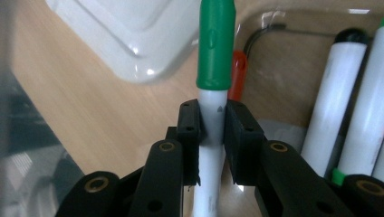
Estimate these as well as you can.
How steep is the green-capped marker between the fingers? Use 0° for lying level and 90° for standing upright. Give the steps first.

Ends: upper (219,0); lower (213,89)
Axis, lower to upper (right, down, forward): (0.05, -0.98, -0.19)
Up: (-0.34, 0.08, -0.94)
Result: 5 degrees

